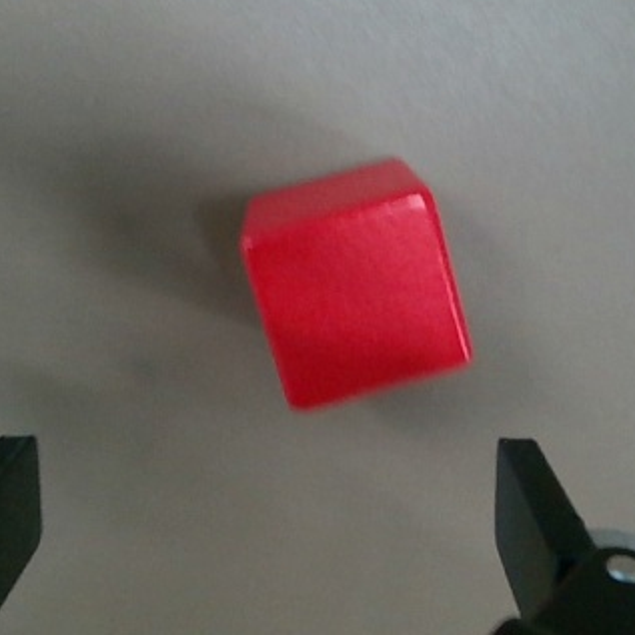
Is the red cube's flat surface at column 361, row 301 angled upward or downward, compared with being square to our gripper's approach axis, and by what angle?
Down by 5 degrees
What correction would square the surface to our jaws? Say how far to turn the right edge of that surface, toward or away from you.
Turn it toward me by 3 degrees
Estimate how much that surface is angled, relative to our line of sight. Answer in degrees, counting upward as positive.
-21
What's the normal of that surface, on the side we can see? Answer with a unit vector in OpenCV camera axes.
[0.05, 0.37, -0.93]
